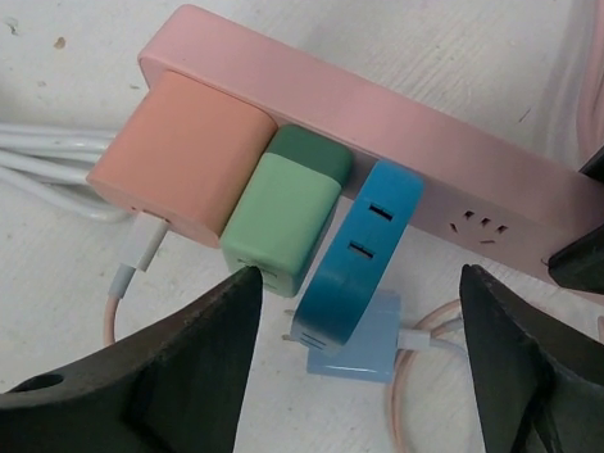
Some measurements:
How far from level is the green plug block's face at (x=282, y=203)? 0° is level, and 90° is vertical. 20°
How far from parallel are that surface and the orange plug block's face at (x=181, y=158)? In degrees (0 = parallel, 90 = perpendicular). 3°
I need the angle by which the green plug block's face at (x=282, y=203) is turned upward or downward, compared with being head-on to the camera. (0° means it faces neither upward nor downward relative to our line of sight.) Up by 18°
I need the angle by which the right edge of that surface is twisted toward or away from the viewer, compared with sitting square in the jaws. Away by 10°
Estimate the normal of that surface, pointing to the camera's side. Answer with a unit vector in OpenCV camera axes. [0.02, -0.26, -0.97]
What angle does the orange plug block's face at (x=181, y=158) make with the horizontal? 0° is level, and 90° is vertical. 17°
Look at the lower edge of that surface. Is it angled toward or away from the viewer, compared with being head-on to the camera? Toward
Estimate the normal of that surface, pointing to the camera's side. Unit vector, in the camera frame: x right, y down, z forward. [0.01, -0.21, -0.98]
